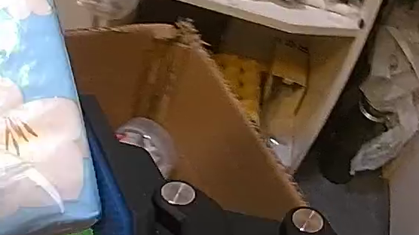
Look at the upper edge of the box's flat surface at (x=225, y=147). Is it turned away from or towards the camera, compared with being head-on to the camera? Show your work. Normal (right, down, forward): x=-0.84, y=0.14, z=-0.52
Result: towards the camera
